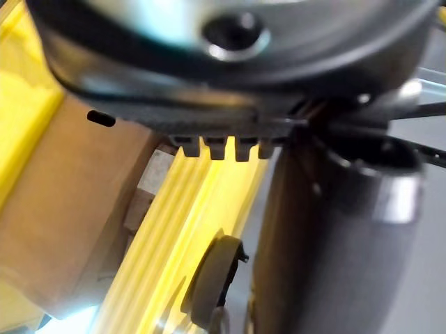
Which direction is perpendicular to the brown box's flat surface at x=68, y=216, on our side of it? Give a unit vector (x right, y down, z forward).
(-0.24, -0.22, -0.95)
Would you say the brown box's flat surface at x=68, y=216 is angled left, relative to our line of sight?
Yes.
